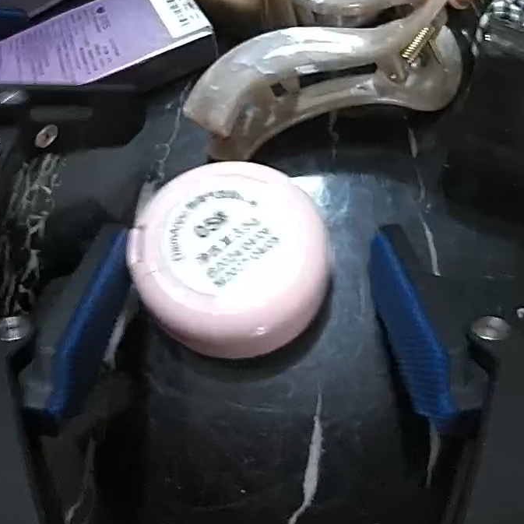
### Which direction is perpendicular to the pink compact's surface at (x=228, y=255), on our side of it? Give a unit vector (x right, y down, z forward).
[-0.01, -0.38, -0.93]

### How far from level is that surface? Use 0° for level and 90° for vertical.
4 deg

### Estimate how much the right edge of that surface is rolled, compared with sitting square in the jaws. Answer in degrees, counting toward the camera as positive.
2

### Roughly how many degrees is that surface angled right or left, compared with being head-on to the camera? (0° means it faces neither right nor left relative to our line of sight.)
5 deg left

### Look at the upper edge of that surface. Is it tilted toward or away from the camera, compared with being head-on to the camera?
away from the camera

